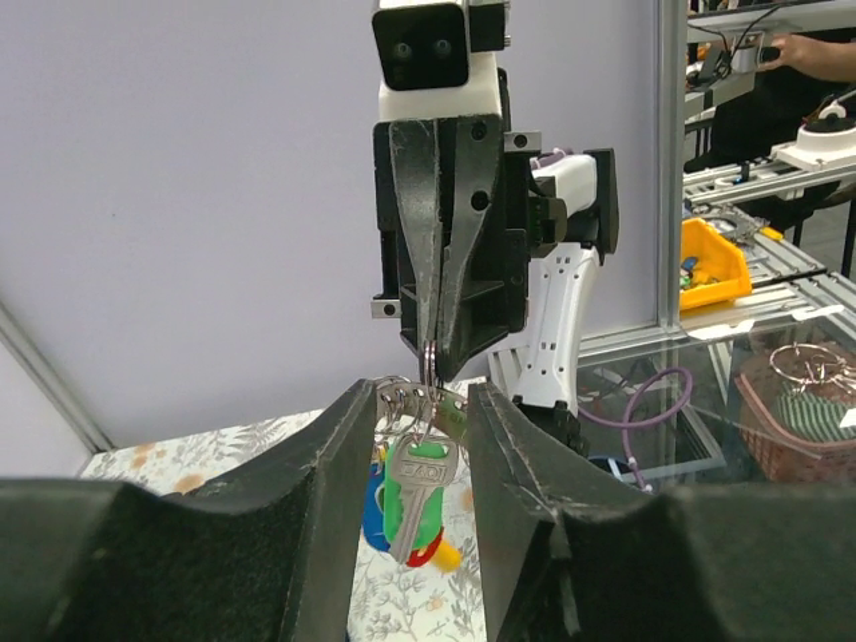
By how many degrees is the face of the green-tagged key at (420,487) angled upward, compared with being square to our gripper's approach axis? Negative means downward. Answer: 43
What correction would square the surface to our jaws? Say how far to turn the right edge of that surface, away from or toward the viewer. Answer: turn it 1° away from the viewer
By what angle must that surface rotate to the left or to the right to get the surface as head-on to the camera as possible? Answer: turn it 2° to the right
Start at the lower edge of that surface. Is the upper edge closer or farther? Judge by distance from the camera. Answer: closer
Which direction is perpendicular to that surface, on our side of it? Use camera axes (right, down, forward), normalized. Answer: [-0.02, 0.11, -0.99]
